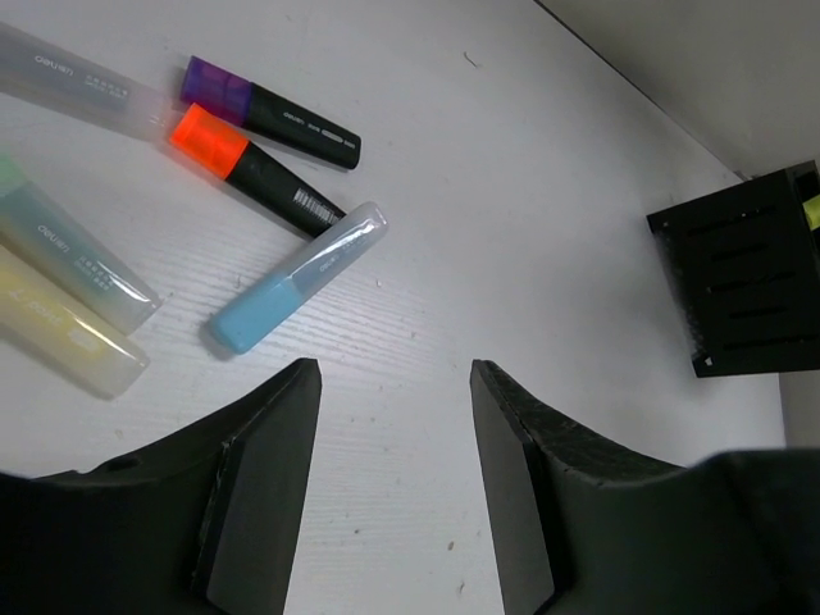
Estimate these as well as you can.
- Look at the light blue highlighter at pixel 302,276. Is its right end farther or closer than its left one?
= Farther
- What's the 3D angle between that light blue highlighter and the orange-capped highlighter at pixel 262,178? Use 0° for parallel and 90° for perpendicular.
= 68 degrees
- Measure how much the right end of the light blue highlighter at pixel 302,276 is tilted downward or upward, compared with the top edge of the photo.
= 39 degrees up
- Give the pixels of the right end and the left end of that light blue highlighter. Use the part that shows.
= 382,213 and 220,343
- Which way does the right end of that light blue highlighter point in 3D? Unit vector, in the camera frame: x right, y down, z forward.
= [0.63, -0.62, 0.47]
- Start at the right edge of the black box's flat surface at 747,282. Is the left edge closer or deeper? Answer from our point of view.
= Deeper
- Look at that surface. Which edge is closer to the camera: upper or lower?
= Upper
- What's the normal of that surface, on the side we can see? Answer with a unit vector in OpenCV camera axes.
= [-0.76, 0.24, -0.61]
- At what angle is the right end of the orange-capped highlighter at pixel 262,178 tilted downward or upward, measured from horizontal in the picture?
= 35 degrees down
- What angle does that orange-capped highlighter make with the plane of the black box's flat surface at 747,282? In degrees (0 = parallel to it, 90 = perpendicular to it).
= 46 degrees
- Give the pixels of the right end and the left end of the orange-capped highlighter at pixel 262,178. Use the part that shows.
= 334,229 and 180,121
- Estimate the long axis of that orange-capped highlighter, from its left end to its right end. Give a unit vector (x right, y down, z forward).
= [0.73, 0.49, 0.47]
